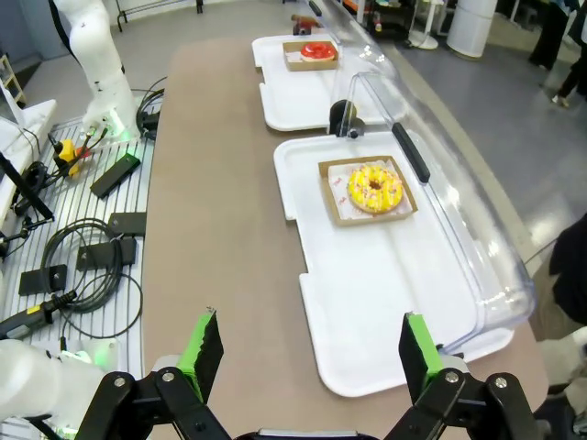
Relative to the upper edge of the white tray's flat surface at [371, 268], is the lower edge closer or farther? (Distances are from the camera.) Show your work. Normal (right, down, forward): (0.00, -0.56, -0.83)
Result: closer
